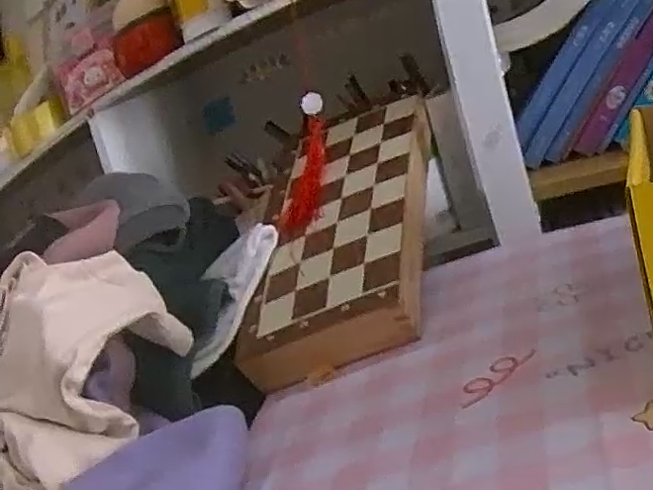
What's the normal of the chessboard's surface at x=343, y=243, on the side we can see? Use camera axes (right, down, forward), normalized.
(-0.47, -0.67, -0.58)
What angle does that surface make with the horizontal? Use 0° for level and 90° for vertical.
25 degrees
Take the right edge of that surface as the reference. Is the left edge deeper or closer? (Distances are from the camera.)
Deeper
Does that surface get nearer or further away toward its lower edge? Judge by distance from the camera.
Nearer
